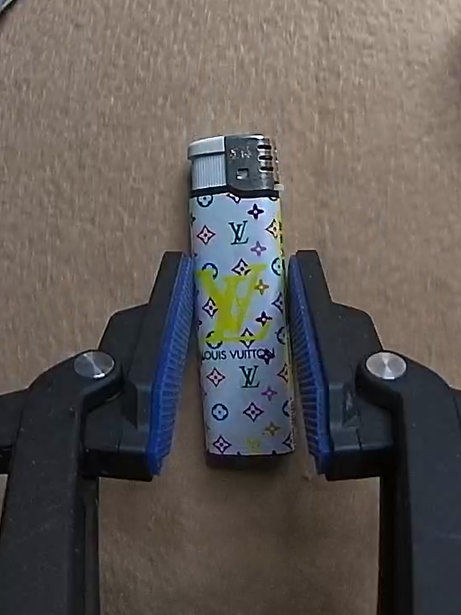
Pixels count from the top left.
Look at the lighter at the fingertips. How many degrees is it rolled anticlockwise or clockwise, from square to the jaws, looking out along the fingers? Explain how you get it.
Ends: upper 229,135; lower 251,460
Axis, lower to upper (right, down, forward): [-0.06, -1.00, -0.06]
Fingers: [0.01, -0.56, 0.83]
Result: Anticlockwise by 5°.

